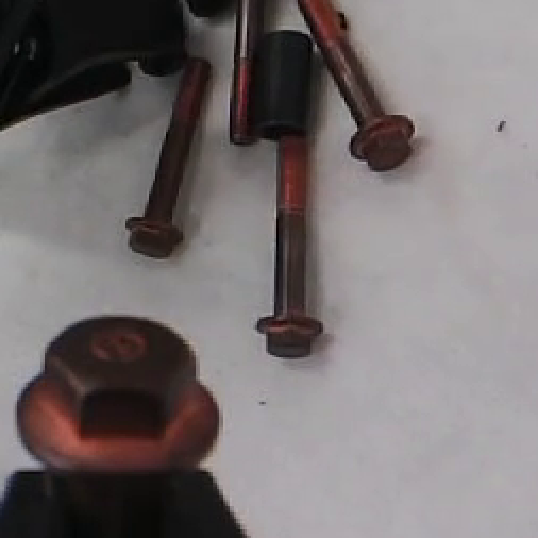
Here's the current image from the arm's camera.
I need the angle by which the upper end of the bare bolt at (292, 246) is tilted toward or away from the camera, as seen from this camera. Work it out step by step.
Ends: upper (294, 135); lower (290, 357)
Axis, lower to upper (right, down, forward): (0.03, -0.94, 0.35)
Result: 22 degrees away

